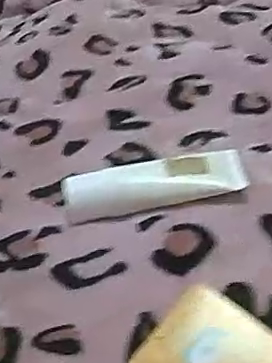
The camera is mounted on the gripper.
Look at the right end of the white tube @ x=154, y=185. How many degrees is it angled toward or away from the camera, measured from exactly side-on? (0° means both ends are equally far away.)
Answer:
2° toward the camera
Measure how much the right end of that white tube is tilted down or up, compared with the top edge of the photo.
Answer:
10° up
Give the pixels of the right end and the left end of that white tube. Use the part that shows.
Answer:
x=245, y=169 and x=62, y=202
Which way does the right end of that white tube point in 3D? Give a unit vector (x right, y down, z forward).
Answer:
[0.98, -0.19, -0.07]
